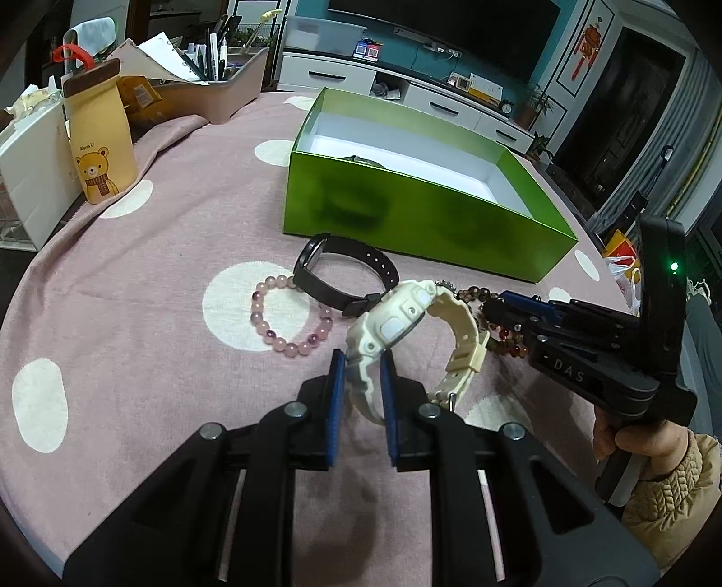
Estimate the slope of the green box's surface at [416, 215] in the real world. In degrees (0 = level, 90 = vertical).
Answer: 90 degrees
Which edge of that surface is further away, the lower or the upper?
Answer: lower
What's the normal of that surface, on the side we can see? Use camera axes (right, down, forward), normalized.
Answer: (0.01, 0.82, -0.58)
